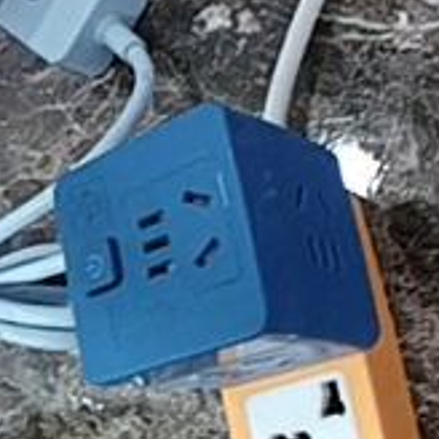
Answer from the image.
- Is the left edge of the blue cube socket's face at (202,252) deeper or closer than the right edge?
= deeper
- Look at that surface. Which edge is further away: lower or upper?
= the upper edge
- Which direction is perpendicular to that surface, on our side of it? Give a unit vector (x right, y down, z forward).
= (-0.56, -0.14, -0.81)
